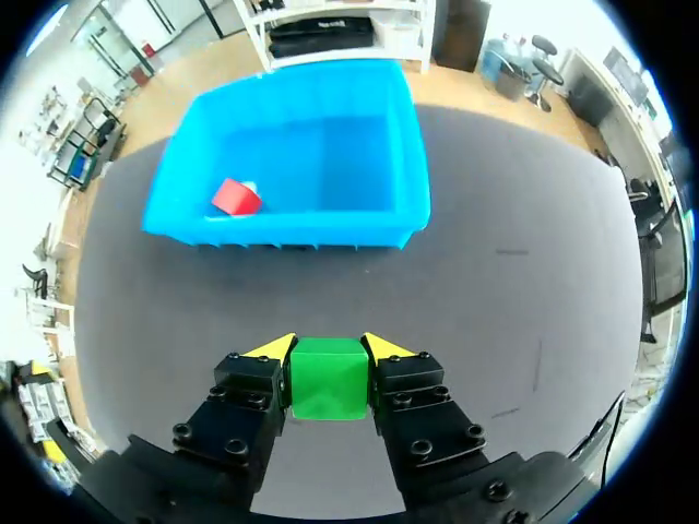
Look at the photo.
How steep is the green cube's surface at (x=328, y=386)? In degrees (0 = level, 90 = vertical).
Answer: 7°
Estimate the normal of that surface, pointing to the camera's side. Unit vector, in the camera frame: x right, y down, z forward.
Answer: x=0.04, y=-0.15, z=-0.99
